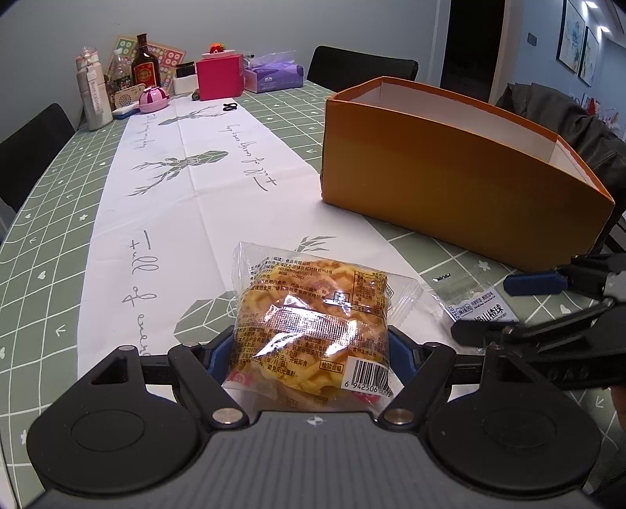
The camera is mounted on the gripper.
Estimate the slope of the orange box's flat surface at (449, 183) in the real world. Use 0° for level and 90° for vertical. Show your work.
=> Normal (right, down, forward): x=-0.44, y=0.61, z=-0.66
Up: x=0.03, y=-0.72, z=-0.69
Result: 90°
